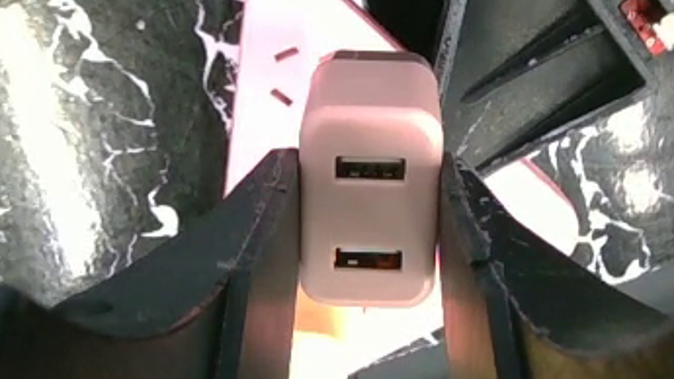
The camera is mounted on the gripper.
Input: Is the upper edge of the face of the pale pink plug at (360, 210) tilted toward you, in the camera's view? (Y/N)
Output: Y
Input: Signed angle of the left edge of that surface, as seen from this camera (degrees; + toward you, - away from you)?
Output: -2
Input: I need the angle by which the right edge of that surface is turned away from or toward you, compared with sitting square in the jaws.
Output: 0 degrees
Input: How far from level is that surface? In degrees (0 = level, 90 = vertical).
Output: 18 degrees
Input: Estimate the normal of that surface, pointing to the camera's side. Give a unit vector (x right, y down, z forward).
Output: [-0.06, 0.48, -0.88]
